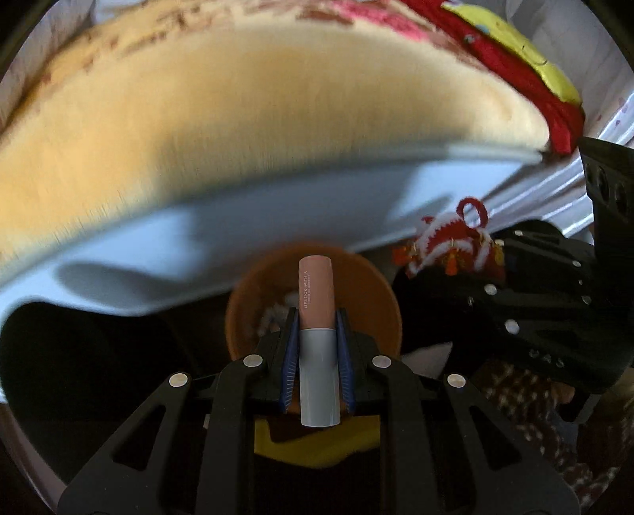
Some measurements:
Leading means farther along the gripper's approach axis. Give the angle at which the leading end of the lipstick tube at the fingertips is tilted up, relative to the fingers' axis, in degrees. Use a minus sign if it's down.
54

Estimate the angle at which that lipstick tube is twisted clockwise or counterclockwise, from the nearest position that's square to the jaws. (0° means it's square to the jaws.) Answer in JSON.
{"direction": "counterclockwise", "degrees": 3}

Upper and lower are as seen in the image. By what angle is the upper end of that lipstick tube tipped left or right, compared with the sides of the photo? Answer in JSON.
{"direction": "left", "degrees": 3}

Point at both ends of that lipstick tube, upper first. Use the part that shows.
x=314, y=255 and x=321, y=427

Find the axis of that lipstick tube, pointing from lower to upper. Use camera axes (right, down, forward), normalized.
(-0.04, -0.94, 0.35)

